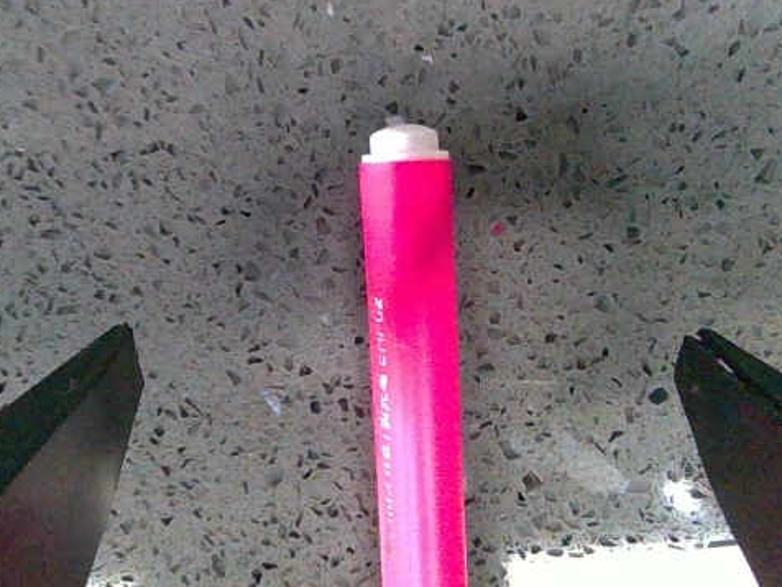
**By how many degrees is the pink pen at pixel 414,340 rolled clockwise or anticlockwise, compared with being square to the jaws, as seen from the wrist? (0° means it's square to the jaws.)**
Anticlockwise by 4 degrees.

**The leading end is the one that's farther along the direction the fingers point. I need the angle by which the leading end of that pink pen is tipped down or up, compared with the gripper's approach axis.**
Up by 63 degrees.

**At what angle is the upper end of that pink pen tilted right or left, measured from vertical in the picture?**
Left by 2 degrees.

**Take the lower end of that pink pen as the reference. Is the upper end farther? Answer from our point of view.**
No.

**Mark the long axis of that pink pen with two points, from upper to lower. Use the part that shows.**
405,125 and 424,586

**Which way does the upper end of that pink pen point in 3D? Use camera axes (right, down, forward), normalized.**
(-0.04, -0.98, -0.20)

